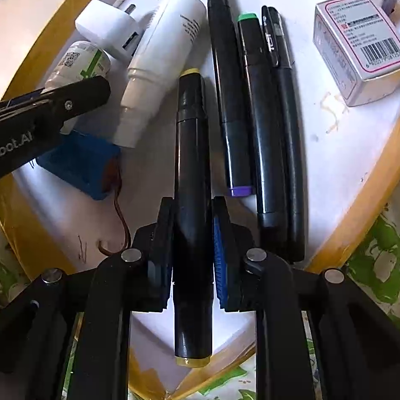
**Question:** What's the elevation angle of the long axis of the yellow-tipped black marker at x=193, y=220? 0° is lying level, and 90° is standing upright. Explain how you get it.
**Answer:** Ends: upper x=192, y=70; lower x=193, y=366
Axis, lower to upper (right, down, forward): [-0.01, -0.95, 0.30]
Up: [-0.28, 0.01, -0.96]
Result: 17°

